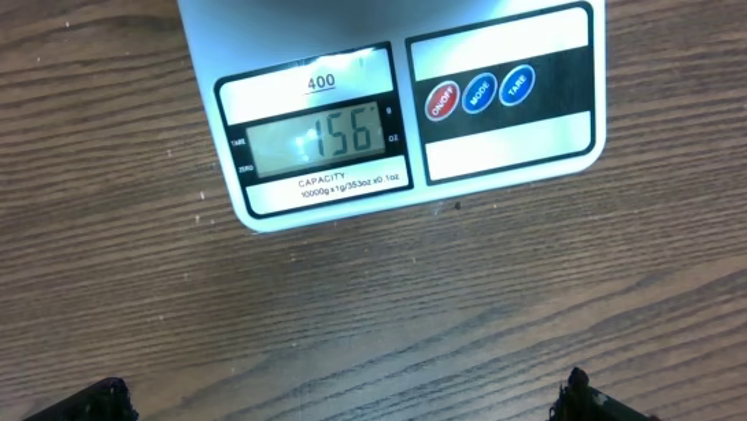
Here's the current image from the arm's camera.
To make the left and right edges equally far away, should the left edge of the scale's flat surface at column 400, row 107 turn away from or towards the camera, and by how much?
turn it 6° away from the camera

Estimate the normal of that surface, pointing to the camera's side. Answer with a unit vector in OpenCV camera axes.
(0.05, 0.24, -0.97)

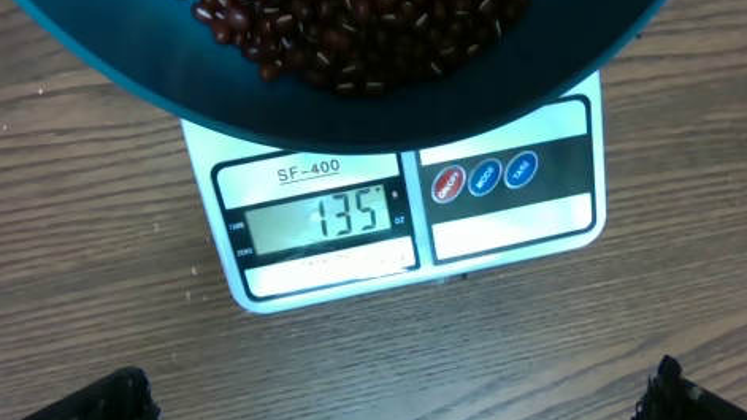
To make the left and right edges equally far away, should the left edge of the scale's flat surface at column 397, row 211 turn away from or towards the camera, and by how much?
turn it 6° away from the camera

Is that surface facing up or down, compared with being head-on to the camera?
down

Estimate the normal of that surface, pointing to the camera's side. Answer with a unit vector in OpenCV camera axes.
(0.06, 0.28, -0.96)

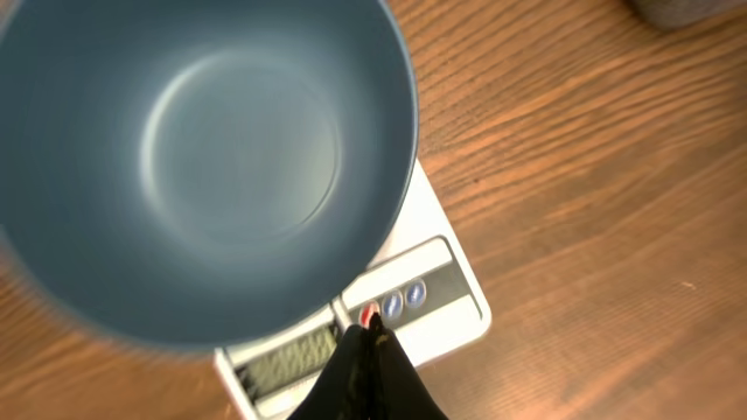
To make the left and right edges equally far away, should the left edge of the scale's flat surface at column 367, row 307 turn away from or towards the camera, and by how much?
turn it 1° towards the camera

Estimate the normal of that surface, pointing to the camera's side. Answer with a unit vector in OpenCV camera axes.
(-0.01, 0.04, -1.00)

